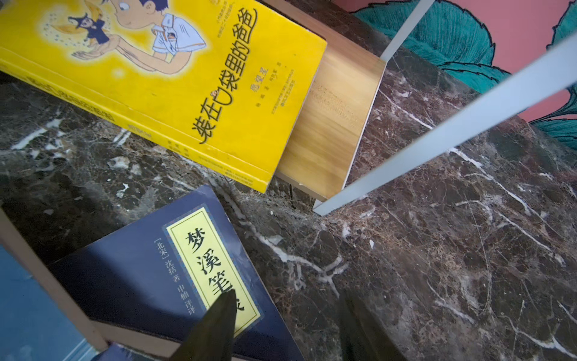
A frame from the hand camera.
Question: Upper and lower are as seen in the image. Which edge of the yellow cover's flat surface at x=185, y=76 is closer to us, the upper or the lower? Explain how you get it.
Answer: Normal (right, down, forward): x=0.21, y=-0.29, z=-0.93
Result: Lower

